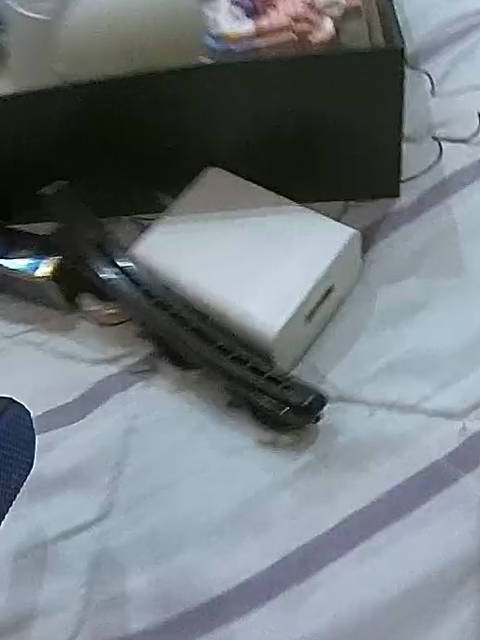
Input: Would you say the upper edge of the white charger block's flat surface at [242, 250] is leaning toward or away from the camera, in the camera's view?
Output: Away
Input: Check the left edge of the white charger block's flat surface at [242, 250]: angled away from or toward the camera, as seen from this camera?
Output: Away
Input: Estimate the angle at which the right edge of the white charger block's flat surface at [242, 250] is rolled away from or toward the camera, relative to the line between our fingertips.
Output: Toward by 7 deg
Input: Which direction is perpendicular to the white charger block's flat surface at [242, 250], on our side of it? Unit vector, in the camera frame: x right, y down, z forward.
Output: (-0.16, -0.49, -0.86)
